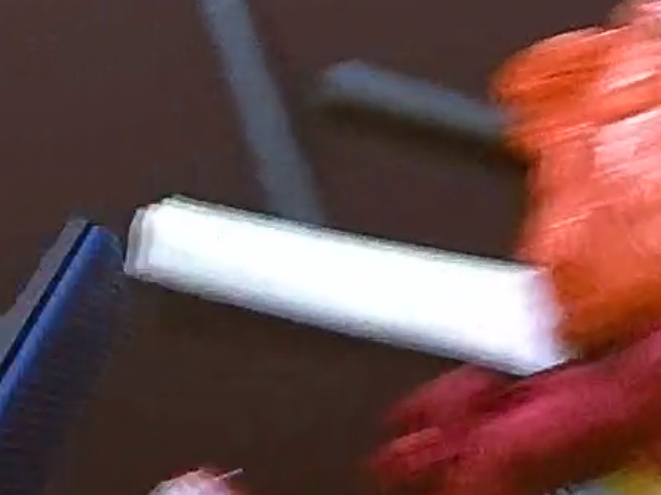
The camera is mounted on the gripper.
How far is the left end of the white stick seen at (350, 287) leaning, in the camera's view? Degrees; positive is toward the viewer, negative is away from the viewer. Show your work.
Ends: left (130, 230); right (572, 332)
Axis, right to left (right, down, forward): x=-0.97, y=-0.23, z=-0.02
Result: 3
